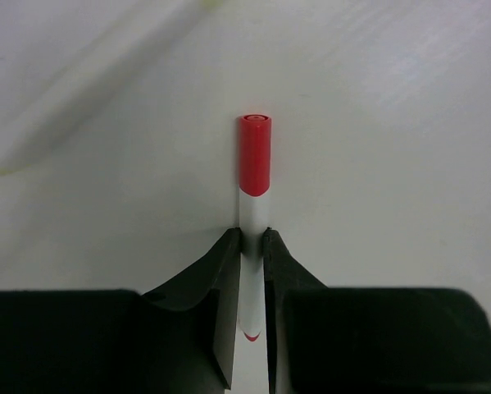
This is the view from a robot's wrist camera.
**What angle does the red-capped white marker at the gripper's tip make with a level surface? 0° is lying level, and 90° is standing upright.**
1°

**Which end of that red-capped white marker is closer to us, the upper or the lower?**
upper

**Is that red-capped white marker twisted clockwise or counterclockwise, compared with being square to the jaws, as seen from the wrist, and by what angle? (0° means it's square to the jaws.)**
3° CW

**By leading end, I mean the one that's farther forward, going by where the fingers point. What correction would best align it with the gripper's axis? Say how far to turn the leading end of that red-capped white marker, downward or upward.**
turn it 69° down

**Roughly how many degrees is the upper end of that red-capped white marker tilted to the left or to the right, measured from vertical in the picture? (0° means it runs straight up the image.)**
1° right

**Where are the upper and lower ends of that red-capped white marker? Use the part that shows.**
[255, 114] and [251, 341]

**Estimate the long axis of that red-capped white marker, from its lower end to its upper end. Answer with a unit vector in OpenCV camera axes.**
(0.00, -0.88, -0.48)

